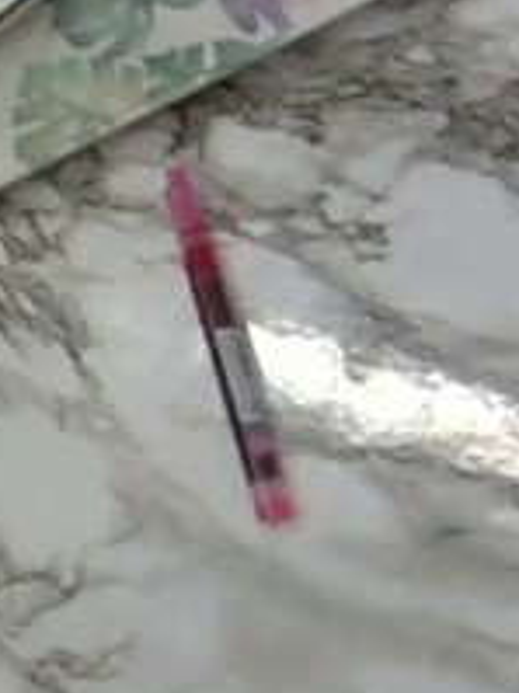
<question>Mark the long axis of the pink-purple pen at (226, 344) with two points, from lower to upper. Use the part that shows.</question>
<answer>(280, 524) and (173, 168)</answer>
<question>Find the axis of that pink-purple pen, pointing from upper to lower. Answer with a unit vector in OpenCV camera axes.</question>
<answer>x=0.26, y=0.91, z=-0.31</answer>
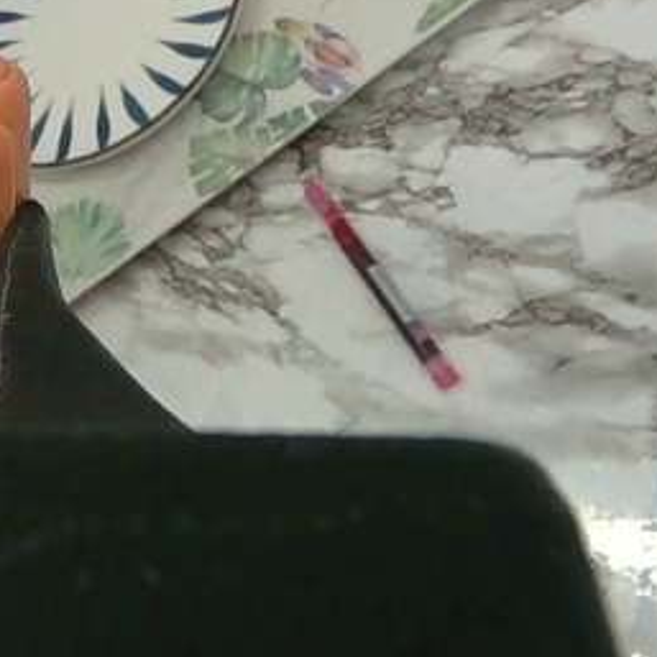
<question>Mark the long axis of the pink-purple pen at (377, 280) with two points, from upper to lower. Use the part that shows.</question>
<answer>(306, 181) and (452, 386)</answer>
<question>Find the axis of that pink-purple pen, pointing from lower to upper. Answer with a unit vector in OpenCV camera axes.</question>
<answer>x=-0.48, y=-0.78, z=0.41</answer>
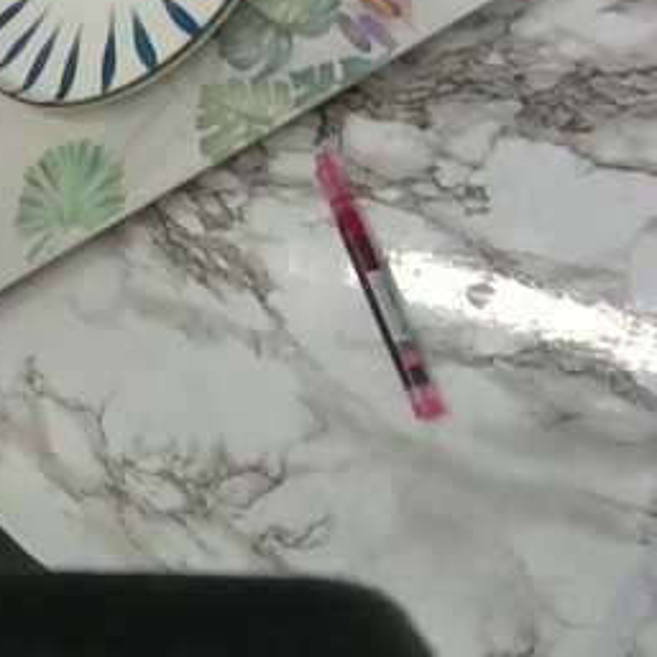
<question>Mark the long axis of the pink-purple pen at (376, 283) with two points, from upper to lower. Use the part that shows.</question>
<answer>(321, 154) and (432, 418)</answer>
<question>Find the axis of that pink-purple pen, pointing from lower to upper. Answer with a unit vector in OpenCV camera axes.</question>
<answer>x=-0.32, y=-0.91, z=0.27</answer>
